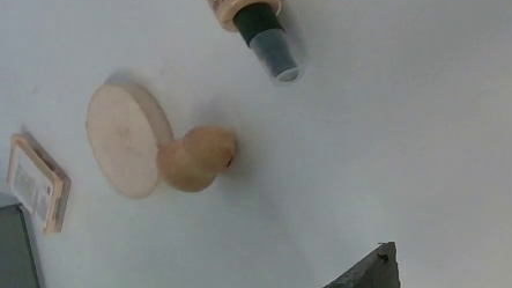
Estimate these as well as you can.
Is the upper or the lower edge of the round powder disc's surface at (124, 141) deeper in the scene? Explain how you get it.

Normal (right, down, forward): [-0.75, 0.15, -0.64]
Result: Lower

